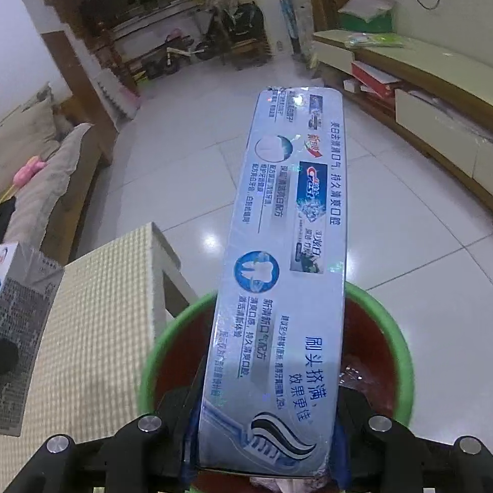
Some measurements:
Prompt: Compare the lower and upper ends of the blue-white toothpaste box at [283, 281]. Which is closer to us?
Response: The lower end.

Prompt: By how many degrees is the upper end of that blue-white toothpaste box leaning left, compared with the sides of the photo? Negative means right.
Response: -6

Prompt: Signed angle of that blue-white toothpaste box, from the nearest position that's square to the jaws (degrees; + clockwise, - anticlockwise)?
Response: 8

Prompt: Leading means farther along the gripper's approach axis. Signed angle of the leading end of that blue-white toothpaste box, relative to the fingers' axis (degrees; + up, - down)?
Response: 58

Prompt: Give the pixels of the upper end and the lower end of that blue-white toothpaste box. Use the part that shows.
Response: [300, 85] and [260, 476]

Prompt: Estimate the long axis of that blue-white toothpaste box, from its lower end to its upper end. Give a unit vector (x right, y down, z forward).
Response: x=0.13, y=-0.90, z=0.41

